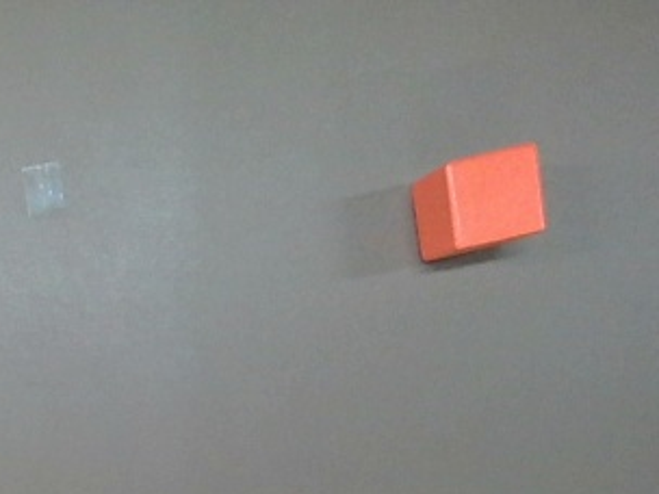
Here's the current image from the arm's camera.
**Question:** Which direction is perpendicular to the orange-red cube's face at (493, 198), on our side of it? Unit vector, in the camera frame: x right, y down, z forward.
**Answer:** x=0.27, y=-0.14, z=-0.95

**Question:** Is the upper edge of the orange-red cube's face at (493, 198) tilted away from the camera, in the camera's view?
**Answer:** Yes

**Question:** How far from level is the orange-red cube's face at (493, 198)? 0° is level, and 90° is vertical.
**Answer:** 2 degrees

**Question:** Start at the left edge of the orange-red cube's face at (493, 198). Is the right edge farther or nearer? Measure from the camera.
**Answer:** Farther

